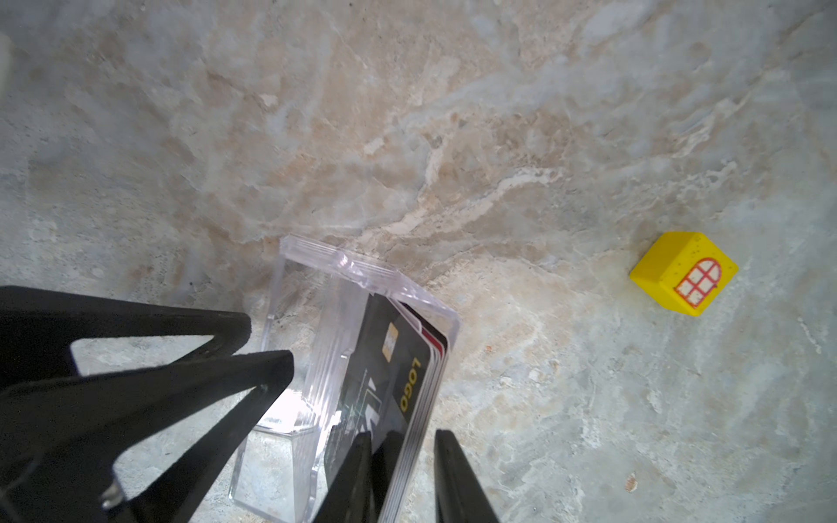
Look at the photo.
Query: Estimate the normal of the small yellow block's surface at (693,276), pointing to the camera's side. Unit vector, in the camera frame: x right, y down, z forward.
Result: (0.05, 0.08, -1.00)
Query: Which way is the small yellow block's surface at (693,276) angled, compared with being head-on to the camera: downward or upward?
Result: downward
